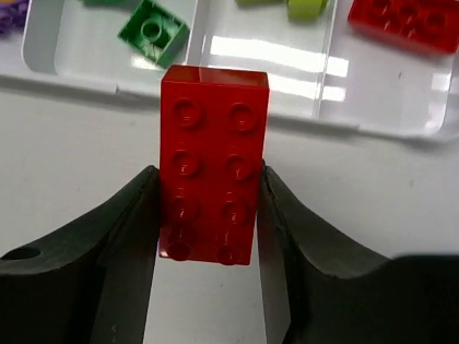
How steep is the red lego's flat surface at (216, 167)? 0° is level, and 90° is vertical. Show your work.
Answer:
Normal (right, down, forward): x=-0.05, y=0.42, z=-0.91
Up: x=-0.13, y=0.08, z=-0.99
Result: 21 deg.
